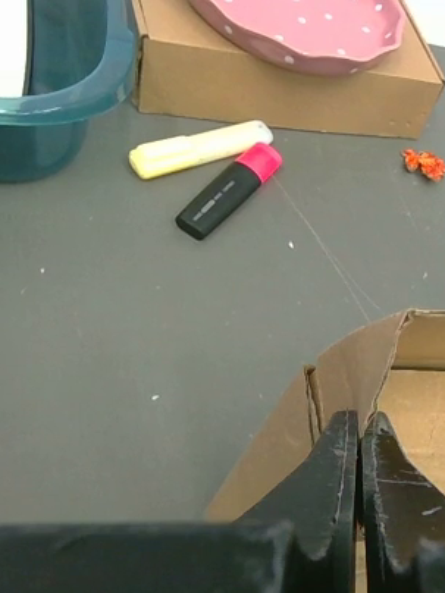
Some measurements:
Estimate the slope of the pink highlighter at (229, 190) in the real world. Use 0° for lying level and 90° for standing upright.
3 deg.
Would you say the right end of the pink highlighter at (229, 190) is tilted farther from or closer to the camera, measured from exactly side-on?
Farther from the camera.
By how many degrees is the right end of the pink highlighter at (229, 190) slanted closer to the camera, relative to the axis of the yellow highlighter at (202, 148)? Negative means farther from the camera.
-6
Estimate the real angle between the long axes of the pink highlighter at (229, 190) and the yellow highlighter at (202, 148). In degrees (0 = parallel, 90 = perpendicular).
21 deg.
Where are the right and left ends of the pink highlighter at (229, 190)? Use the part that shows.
(275, 148) and (184, 231)
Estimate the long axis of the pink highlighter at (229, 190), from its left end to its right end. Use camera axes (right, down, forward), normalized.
[0.58, -0.64, 0.50]
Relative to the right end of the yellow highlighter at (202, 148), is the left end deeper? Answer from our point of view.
No.
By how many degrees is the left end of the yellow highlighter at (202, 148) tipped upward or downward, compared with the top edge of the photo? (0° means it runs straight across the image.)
Downward by 13 deg.
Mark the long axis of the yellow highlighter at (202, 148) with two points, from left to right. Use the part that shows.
(131, 165) and (271, 131)
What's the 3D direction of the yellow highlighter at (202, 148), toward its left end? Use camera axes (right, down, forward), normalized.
[-0.82, 0.36, -0.45]
